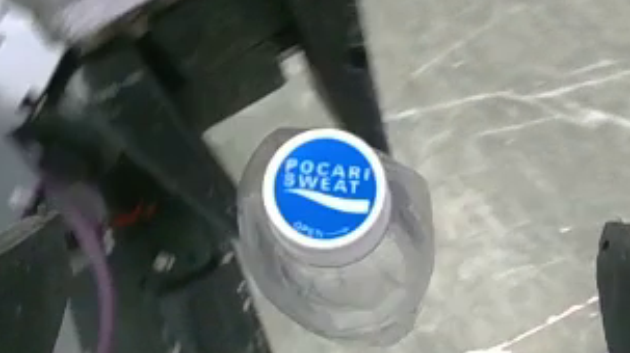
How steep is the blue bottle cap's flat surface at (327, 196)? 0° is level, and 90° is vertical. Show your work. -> Normal (right, down, forward): (-0.08, -0.21, -0.97)
Up: (-0.31, -0.43, -0.84)
Result: 20°.
